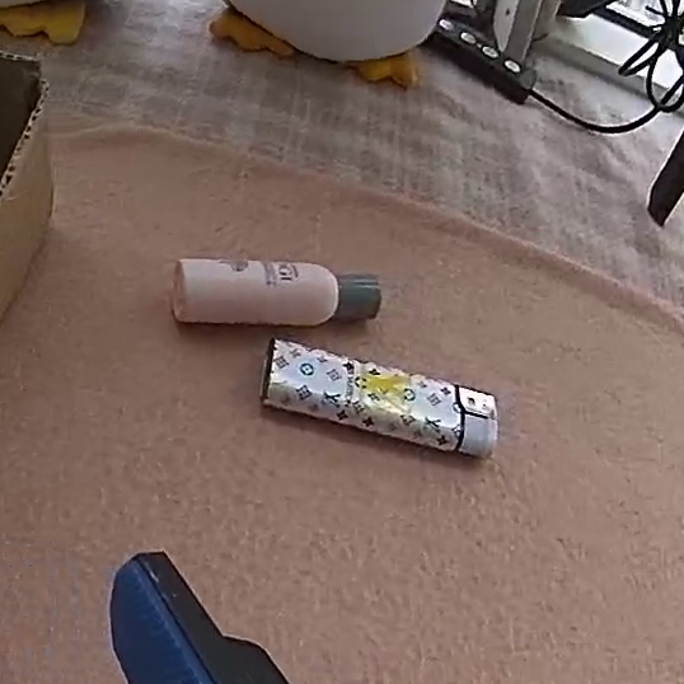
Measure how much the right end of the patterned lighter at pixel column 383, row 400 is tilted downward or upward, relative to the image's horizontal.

Downward by 16 degrees.

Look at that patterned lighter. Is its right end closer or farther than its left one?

Farther.

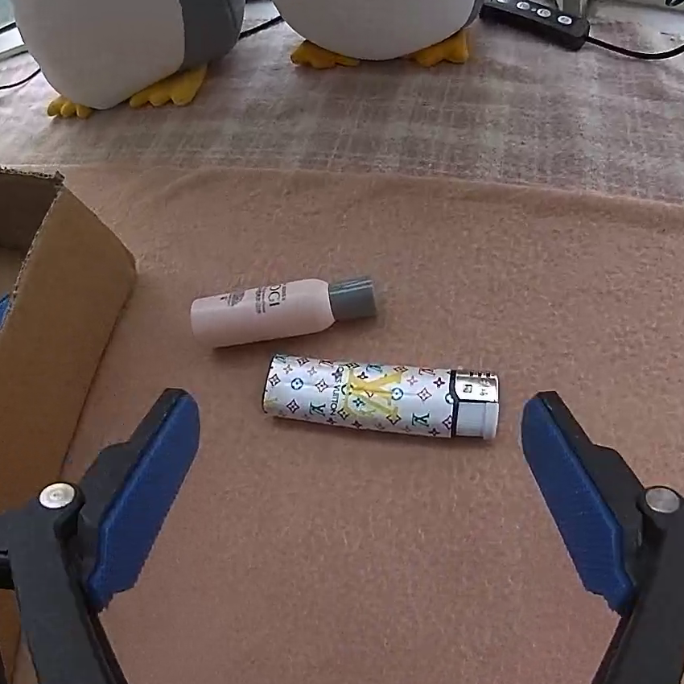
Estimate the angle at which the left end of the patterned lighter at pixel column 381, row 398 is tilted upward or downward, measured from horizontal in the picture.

Upward by 5 degrees.

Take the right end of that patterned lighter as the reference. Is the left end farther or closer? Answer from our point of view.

Farther.

